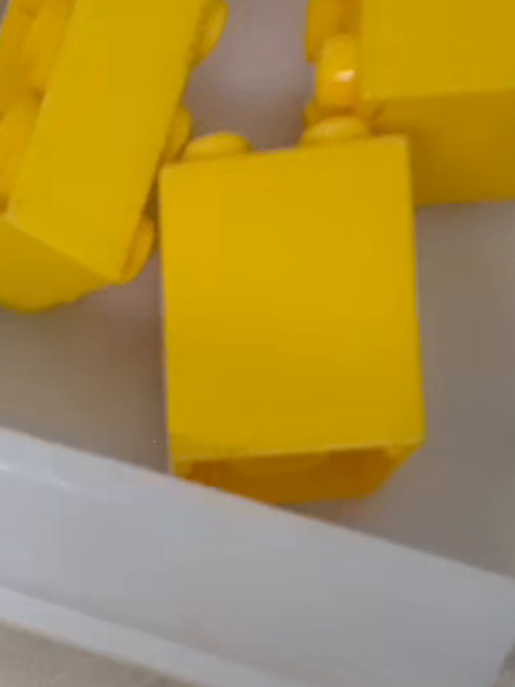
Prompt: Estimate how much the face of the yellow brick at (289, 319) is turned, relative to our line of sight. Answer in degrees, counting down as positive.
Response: -18

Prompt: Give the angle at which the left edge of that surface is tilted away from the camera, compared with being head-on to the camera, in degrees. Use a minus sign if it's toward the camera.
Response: -5

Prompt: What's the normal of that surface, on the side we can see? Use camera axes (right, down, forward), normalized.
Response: (0.07, -0.30, -0.95)

